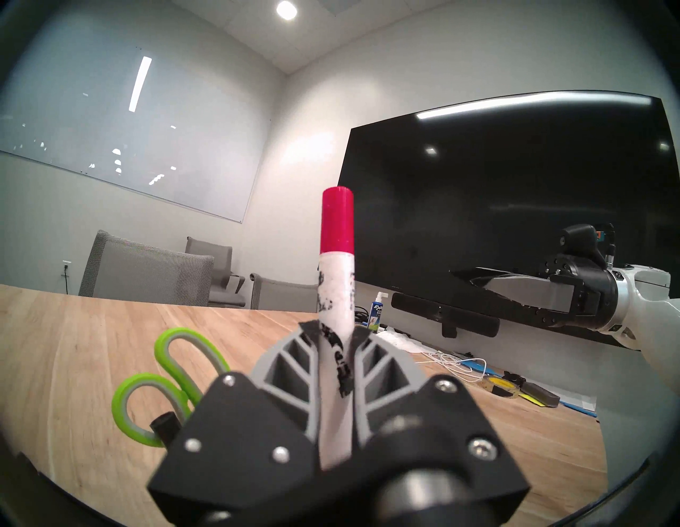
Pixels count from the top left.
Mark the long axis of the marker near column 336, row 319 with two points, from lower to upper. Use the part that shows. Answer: column 336, row 469 and column 337, row 186
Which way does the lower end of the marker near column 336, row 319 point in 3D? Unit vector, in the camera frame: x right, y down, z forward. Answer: (0.00, 0.97, -0.25)
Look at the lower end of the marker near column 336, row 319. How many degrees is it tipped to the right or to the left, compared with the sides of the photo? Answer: 0 degrees
